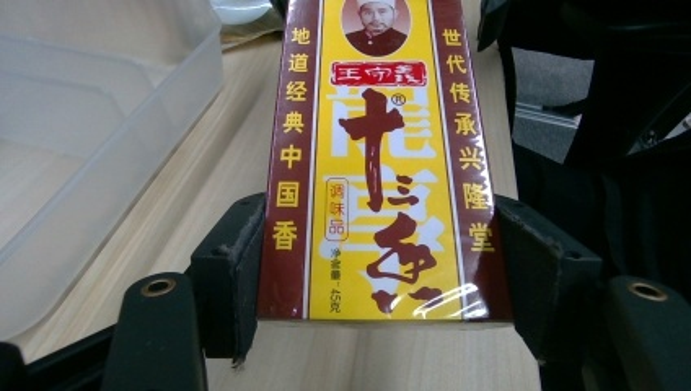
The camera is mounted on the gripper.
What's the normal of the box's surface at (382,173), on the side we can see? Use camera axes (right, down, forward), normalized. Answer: (-0.02, -0.36, -0.93)
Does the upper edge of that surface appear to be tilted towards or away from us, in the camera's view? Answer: Away from us.
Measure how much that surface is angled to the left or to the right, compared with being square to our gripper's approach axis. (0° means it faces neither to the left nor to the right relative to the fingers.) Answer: To the left by 1 deg.
